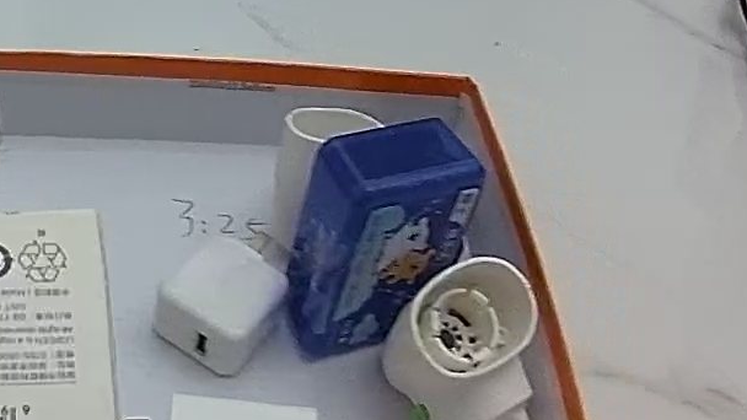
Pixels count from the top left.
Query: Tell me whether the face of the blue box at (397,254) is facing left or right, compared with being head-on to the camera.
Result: Right
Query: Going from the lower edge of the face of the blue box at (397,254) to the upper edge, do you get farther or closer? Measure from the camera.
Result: Closer
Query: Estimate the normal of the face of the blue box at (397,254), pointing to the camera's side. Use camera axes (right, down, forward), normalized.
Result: (0.46, 0.67, -0.58)
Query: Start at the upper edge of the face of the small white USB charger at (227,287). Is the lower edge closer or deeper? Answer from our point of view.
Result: Closer
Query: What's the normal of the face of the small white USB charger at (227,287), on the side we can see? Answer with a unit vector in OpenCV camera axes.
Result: (0.18, -0.68, -0.71)
